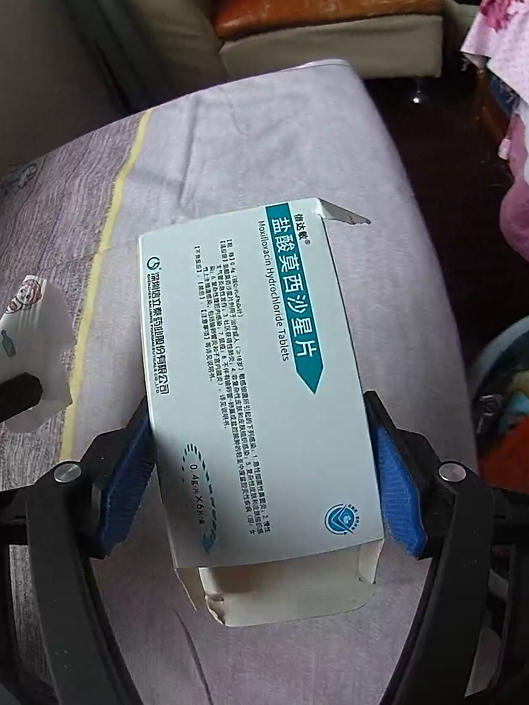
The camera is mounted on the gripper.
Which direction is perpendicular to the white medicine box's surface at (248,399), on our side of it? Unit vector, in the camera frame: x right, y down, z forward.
(-0.07, -0.18, -0.98)
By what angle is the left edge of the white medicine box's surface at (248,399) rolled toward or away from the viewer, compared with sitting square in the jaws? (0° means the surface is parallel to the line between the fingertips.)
5° away.
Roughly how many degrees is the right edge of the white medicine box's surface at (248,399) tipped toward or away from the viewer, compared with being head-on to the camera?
6° toward.
